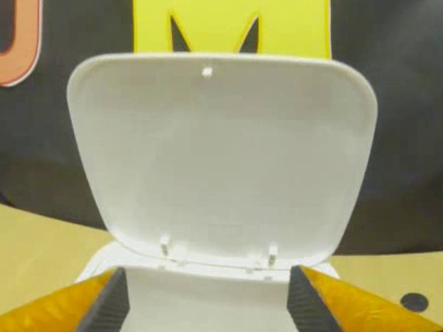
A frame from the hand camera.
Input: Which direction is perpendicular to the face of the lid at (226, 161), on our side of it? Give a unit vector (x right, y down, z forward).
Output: (-0.10, 0.60, -0.80)
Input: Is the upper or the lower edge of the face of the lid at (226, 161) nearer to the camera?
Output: the upper edge
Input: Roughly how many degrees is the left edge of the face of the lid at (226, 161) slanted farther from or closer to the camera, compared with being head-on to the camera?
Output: 6° farther from the camera
